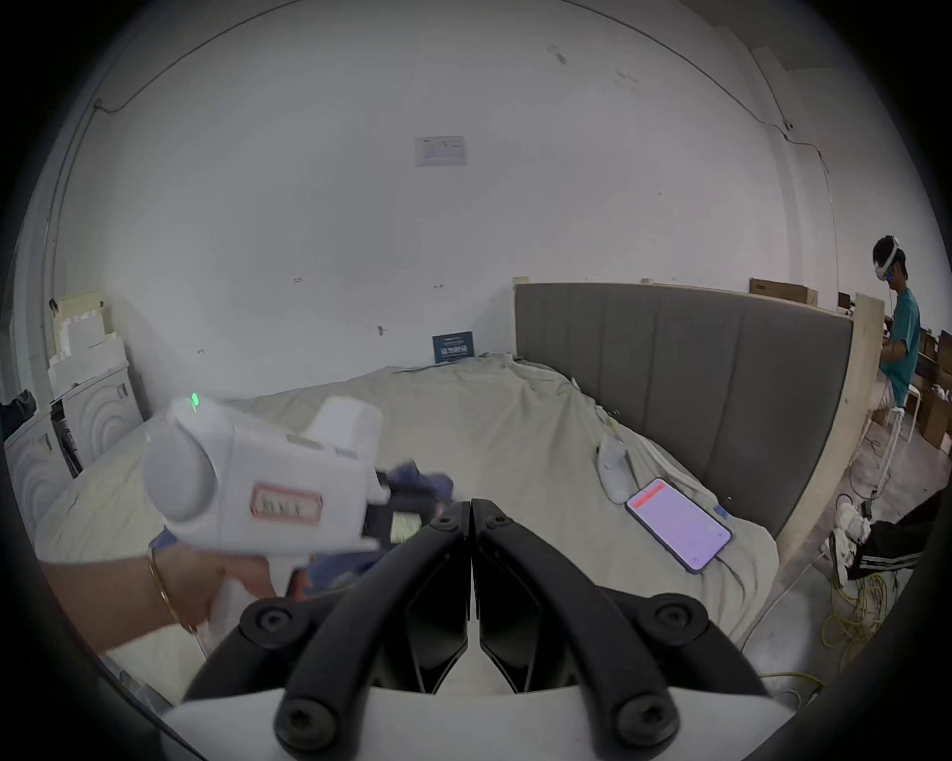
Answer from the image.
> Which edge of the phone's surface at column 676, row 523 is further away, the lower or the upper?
Upper.
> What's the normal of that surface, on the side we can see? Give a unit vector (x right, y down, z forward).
[-0.37, -0.86, -0.37]
